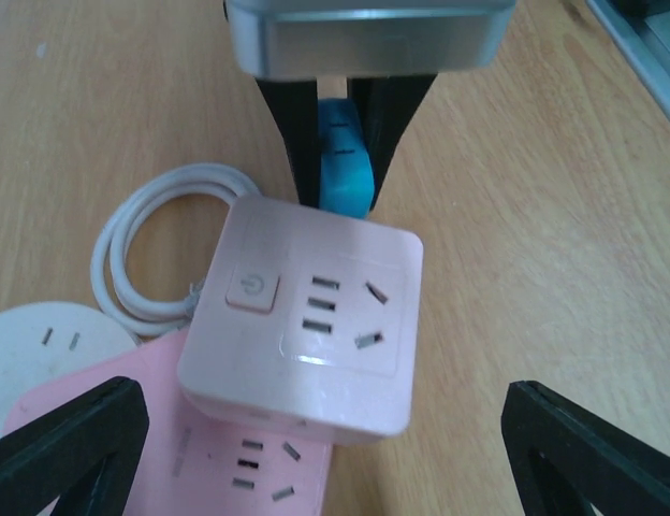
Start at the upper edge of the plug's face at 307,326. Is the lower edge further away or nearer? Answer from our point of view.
nearer
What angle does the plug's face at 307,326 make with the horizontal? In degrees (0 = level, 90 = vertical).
17°
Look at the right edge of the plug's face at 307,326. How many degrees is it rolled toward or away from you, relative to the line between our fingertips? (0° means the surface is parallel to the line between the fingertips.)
away by 5°
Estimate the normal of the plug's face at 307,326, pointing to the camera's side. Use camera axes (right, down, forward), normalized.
[0.11, -0.40, -0.91]
